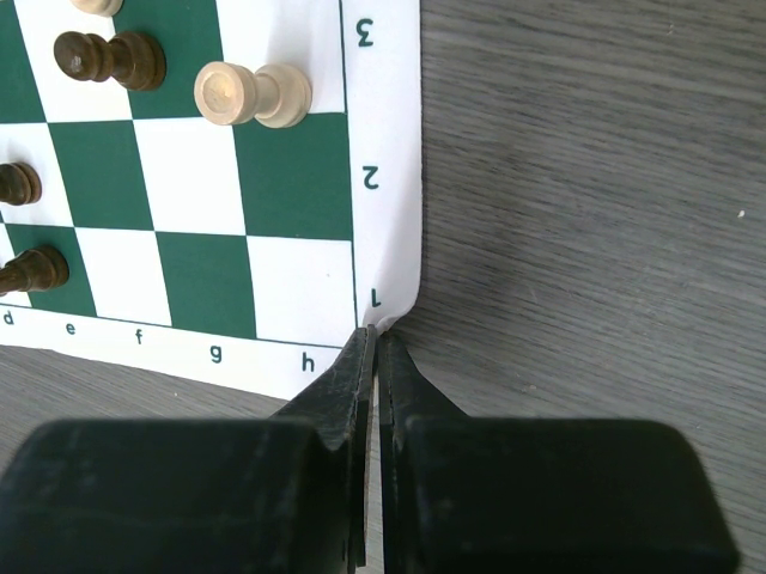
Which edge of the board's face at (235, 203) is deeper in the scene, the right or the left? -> Left.
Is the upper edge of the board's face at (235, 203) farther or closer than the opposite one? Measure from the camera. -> Closer.
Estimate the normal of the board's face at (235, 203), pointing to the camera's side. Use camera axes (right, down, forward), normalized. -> [-0.28, 0.34, -0.90]
